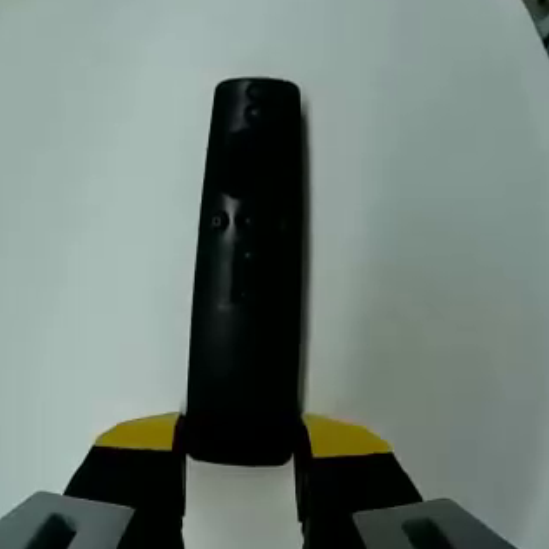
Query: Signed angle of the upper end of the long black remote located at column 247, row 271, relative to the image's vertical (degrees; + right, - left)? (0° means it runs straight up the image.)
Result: 3
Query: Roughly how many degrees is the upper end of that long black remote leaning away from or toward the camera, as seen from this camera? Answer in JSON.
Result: {"direction": "away", "degrees": 12}
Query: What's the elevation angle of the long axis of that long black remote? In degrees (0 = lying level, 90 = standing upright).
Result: 2°
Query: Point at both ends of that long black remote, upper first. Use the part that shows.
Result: column 258, row 78 and column 236, row 464
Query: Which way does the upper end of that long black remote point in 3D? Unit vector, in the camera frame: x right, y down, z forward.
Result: [0.04, -0.99, 0.15]
